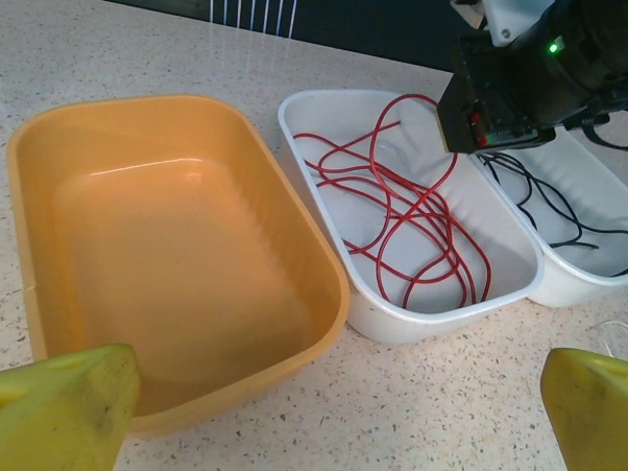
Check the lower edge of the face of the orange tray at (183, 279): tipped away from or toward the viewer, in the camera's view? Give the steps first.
Normal (right, down, forward): (0.19, -0.61, -0.76)
Result: toward
